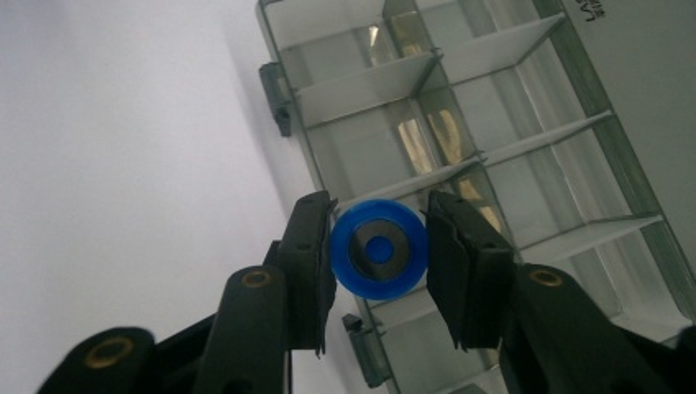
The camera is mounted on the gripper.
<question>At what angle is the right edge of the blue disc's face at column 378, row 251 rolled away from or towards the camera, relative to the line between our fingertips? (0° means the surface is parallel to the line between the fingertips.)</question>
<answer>Towards by 3 degrees</answer>
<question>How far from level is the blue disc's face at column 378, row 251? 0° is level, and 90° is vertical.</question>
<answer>11 degrees</answer>
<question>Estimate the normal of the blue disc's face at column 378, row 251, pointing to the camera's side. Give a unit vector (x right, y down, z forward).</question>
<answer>(-0.04, -0.01, -1.00)</answer>
